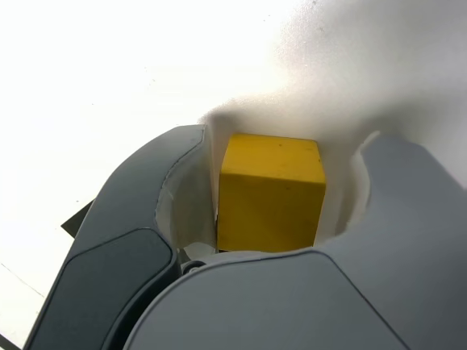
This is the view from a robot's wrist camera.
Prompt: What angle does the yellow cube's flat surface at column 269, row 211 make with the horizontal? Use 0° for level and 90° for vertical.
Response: 8°

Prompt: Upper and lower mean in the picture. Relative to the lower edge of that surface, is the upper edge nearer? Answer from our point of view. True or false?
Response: True

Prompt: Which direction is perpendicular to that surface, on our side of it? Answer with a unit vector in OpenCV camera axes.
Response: x=-0.13, y=0.37, z=-0.92

